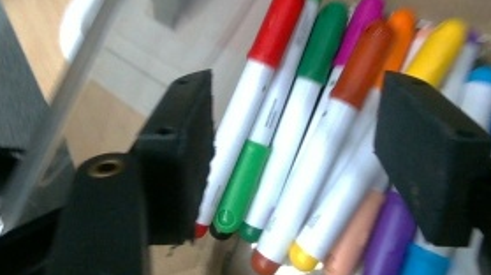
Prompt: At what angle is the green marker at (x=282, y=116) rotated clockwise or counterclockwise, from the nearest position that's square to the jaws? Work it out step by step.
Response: Ends: upper (x=350, y=7); lower (x=214, y=227)
Axis, lower to upper (right, down, forward): [0.53, -0.84, 0.00]
Fingers: [0.03, -0.44, 0.90]
Result: CW by 35 degrees

